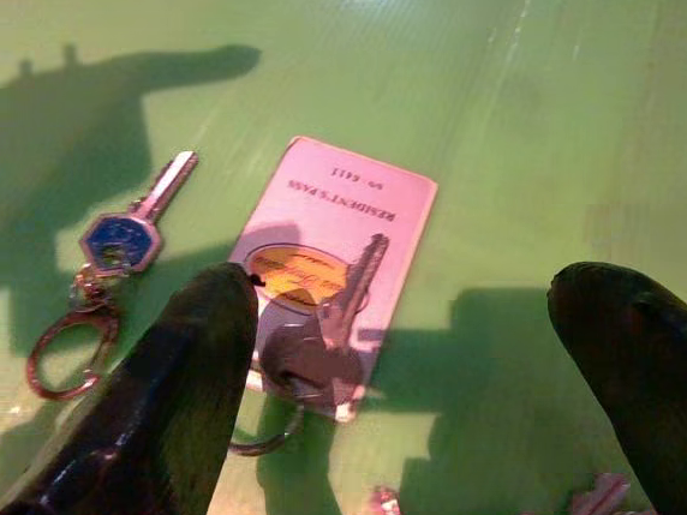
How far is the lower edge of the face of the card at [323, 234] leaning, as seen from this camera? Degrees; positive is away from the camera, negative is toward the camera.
-30
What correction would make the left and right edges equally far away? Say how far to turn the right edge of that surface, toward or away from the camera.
Turn it 5° away from the camera.
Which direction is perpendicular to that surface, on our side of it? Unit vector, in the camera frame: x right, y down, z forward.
[-0.04, -0.46, -0.88]
